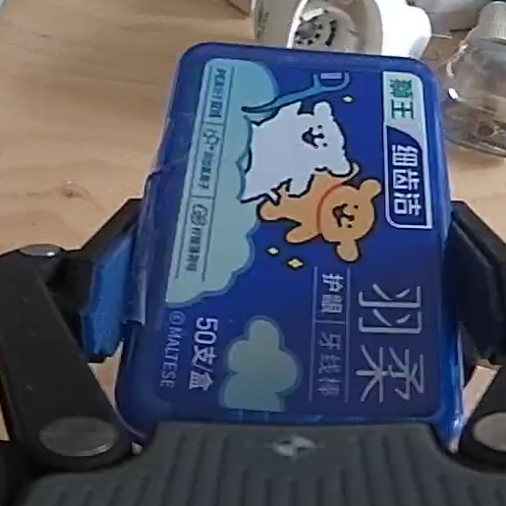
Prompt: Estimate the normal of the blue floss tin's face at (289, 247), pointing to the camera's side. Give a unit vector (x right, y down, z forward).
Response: x=0.02, y=-0.45, z=-0.89

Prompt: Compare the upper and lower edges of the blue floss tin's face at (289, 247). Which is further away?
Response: upper

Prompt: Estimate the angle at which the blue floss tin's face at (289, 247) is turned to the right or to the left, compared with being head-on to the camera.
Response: 4° right

